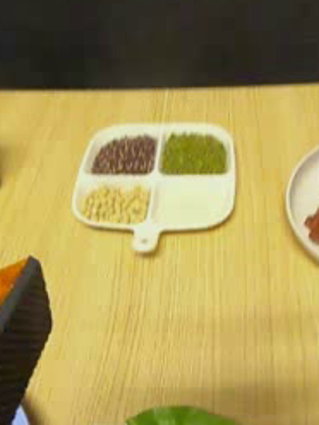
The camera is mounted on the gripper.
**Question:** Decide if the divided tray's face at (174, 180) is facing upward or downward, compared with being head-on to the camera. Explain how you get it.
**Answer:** Normal (right, down, forward): [-0.12, -0.66, -0.74]
Result: Up.

